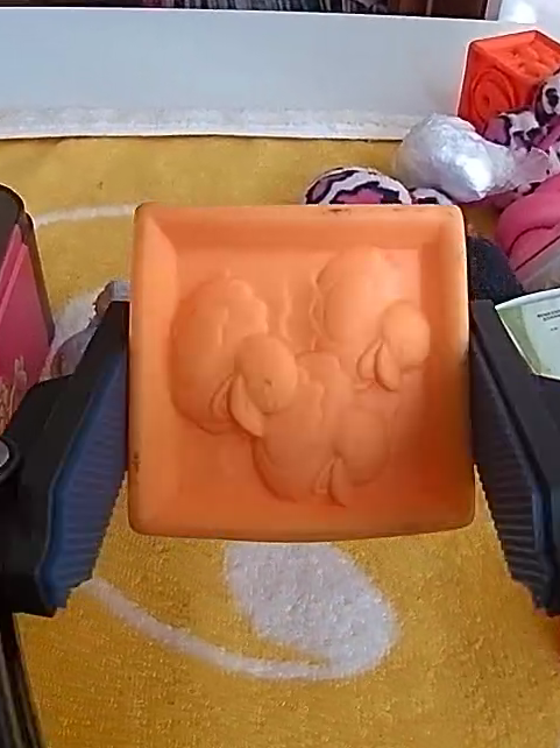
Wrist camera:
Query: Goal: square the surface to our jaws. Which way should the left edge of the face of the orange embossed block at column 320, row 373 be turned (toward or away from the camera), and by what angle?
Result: 0°.
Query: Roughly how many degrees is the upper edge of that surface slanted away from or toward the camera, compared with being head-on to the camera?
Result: Toward the camera by 5°.
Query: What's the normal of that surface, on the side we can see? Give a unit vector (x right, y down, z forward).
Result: (-0.02, 0.08, -1.00)
